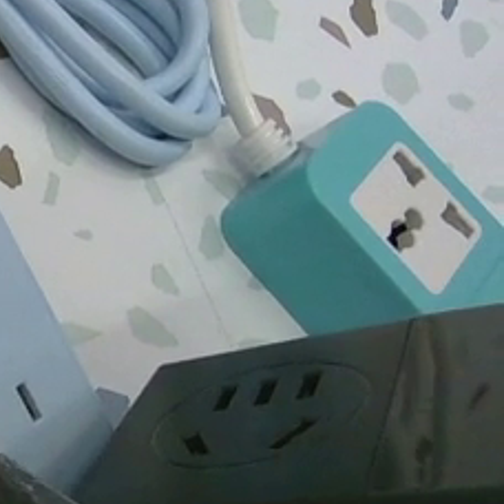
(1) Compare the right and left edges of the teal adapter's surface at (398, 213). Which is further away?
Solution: The right edge
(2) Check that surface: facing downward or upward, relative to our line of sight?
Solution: Upward
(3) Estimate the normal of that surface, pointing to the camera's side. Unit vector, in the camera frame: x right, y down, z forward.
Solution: (0.65, -0.38, -0.65)
